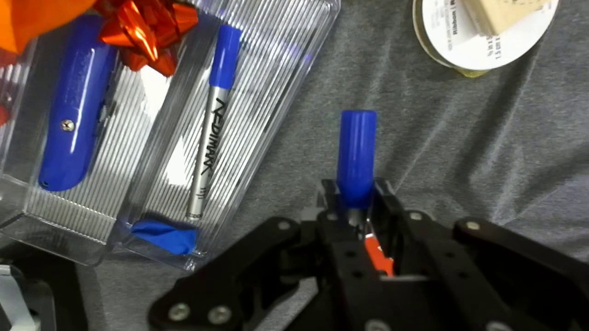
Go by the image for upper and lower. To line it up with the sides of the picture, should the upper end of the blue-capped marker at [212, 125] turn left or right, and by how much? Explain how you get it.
Ends: upper [231, 26]; lower [193, 220]
Result: turn it left by 11°
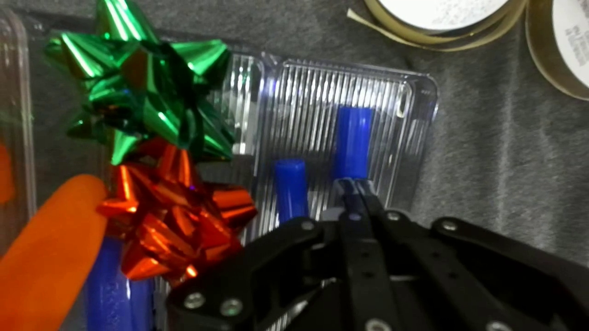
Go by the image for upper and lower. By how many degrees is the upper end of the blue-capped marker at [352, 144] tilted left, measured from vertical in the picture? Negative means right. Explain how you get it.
Ends: upper [355, 107]; lower [349, 180]
Result: -5
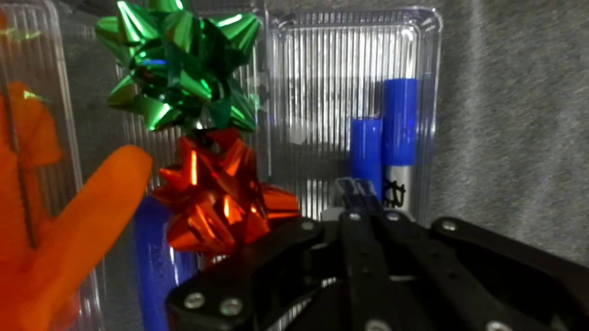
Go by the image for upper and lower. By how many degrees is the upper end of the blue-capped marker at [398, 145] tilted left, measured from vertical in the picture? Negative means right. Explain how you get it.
Ends: upper [399, 78]; lower [397, 210]
Result: -1
